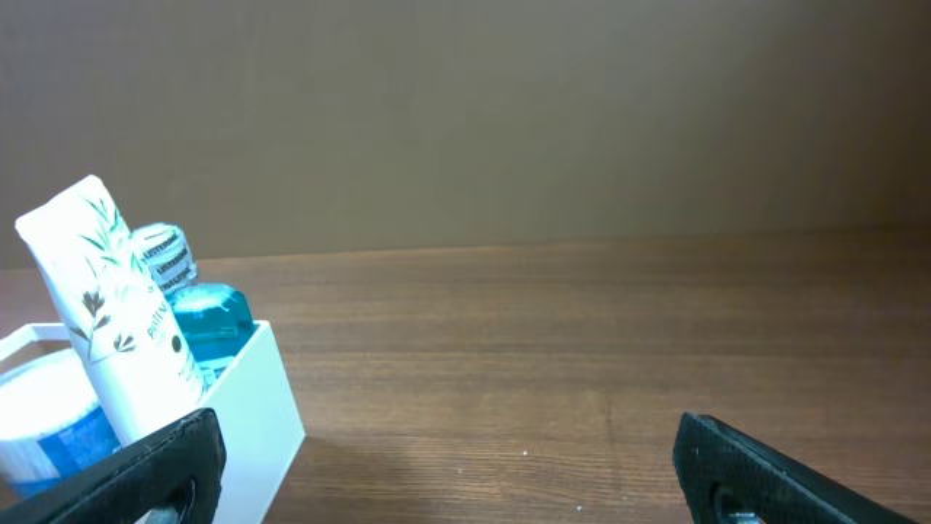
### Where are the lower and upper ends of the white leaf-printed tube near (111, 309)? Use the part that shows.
(164, 427) and (55, 181)

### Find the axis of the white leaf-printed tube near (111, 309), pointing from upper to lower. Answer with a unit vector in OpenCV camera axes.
(0.18, 0.94, 0.30)

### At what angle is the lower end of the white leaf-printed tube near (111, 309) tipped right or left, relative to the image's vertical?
right by 24 degrees

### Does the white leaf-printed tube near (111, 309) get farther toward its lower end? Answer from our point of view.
yes

